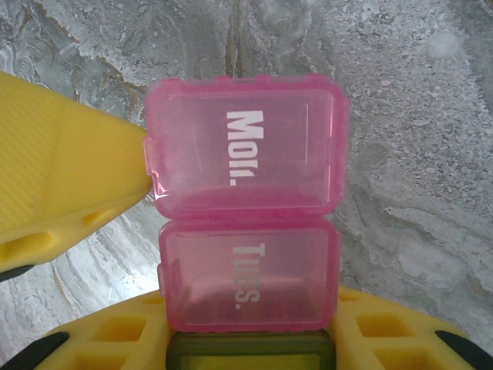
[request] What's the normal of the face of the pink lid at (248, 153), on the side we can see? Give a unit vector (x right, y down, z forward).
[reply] [-0.02, 0.21, -0.98]
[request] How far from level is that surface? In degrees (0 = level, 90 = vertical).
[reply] 22 degrees
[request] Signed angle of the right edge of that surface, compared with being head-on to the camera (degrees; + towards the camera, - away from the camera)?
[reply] 1
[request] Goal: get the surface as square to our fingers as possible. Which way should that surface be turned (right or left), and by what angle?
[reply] turn it 1 degree right
